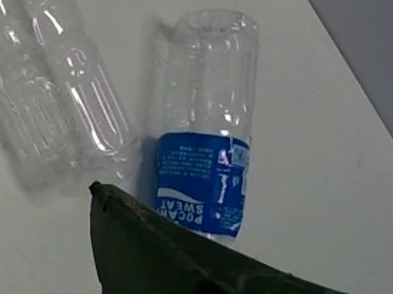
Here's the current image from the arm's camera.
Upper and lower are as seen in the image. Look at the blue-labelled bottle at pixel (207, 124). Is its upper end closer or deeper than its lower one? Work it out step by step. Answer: Ends: upper (220, 10); lower (194, 236)
Axis, lower to upper (right, down, forward): (0.11, -0.97, 0.22)
Result: deeper
